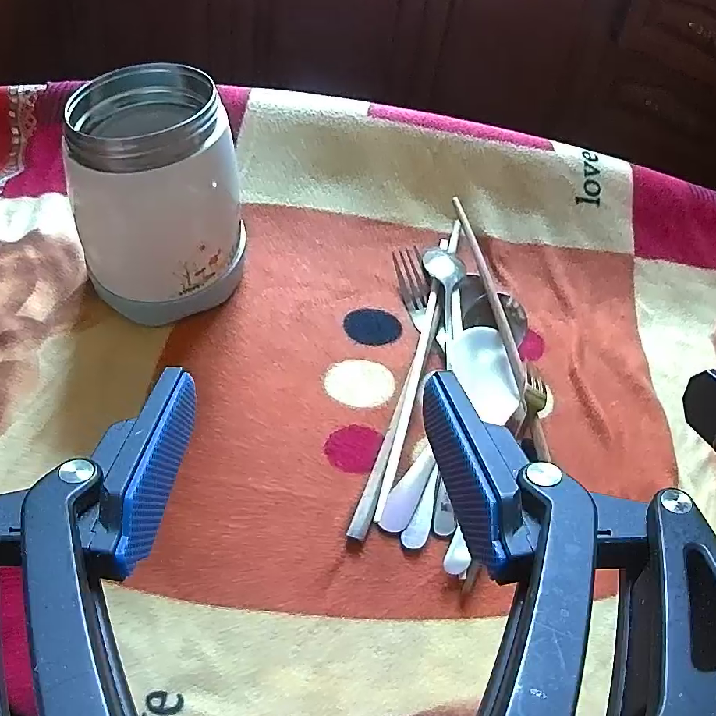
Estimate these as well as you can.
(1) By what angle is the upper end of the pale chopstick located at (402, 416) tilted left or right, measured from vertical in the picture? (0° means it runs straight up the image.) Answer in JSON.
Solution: {"direction": "right", "degrees": 18}
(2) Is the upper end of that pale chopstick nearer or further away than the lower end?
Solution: further away
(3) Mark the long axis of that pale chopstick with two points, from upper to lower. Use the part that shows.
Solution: (441, 287) and (356, 541)
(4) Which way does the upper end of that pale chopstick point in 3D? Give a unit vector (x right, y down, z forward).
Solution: [0.32, -0.82, 0.48]
